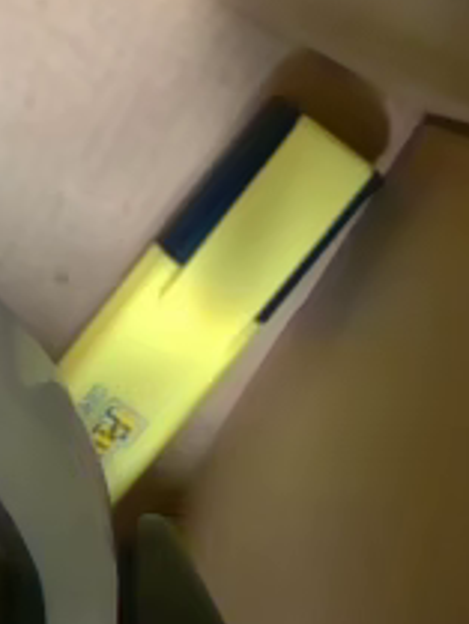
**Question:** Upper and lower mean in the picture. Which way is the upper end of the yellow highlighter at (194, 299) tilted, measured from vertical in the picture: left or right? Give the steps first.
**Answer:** Ends: upper (323, 130); lower (66, 464)
Result: Right

